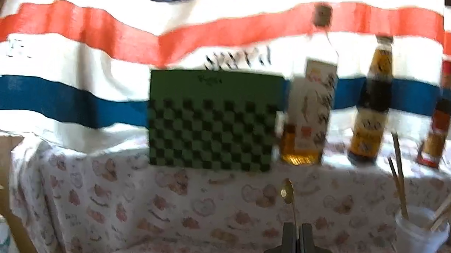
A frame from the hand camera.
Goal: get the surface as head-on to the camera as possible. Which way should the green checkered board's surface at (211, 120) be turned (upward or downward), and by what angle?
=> turn it 11° up
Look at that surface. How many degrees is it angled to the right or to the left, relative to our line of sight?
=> 9° left
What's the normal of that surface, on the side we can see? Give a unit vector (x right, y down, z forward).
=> x=-0.10, y=0.22, z=-0.97
